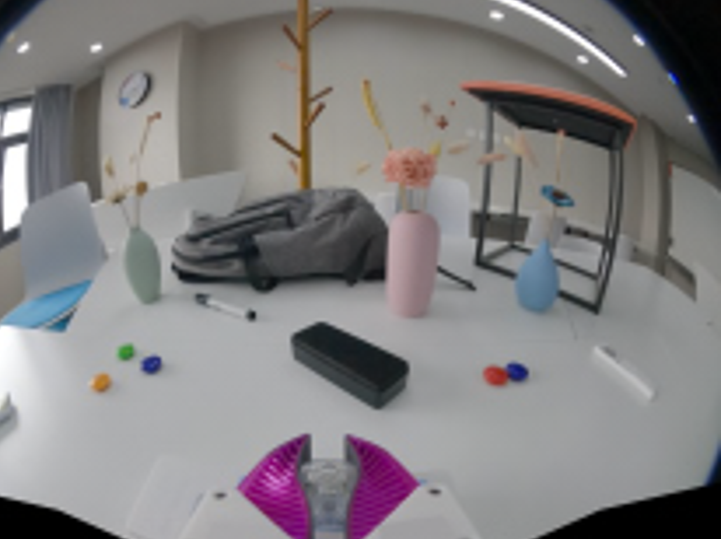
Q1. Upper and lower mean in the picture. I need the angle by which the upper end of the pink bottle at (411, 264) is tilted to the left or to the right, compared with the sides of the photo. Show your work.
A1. Ends: upper (415, 212); lower (405, 315)
Result: 6° right.

